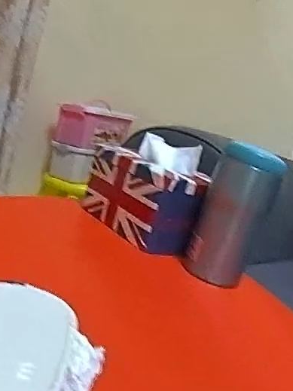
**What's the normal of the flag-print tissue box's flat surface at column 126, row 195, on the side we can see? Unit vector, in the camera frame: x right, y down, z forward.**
x=-0.81, y=-0.10, z=-0.57

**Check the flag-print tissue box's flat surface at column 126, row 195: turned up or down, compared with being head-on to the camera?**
up

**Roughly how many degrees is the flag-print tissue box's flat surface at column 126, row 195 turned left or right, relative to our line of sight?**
57 degrees left

